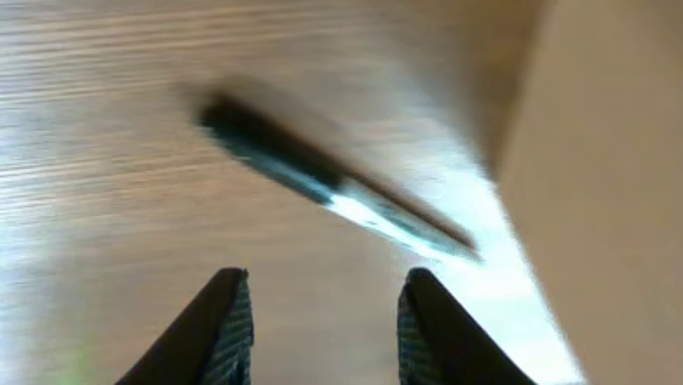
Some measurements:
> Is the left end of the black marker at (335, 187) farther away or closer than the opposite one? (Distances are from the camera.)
closer
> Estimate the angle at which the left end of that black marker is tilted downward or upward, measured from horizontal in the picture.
30 degrees up
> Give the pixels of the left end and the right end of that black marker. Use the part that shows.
(201, 111) and (473, 266)
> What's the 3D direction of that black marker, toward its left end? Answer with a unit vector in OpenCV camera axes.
[-0.70, -0.39, -0.60]
